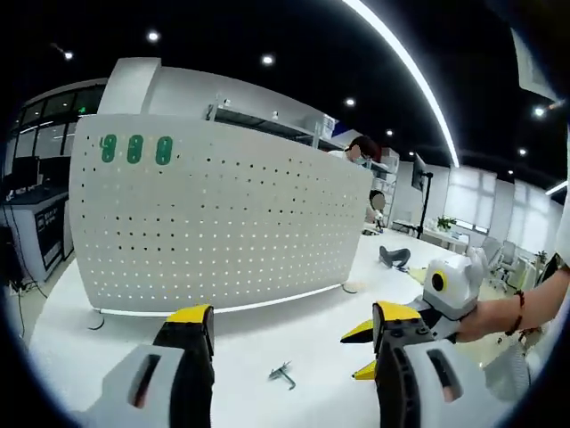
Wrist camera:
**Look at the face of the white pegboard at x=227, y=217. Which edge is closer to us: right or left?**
The left edge

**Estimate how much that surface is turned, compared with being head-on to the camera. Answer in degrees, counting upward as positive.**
-15

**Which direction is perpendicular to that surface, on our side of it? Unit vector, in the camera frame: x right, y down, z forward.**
[0.51, 0.24, -0.83]

